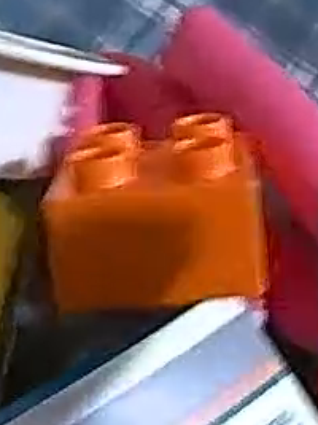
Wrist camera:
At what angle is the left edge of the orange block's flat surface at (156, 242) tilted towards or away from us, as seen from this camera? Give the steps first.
Normal (right, down, forward): x=-0.03, y=0.25, z=-0.97
Result: Away from us by 2 deg
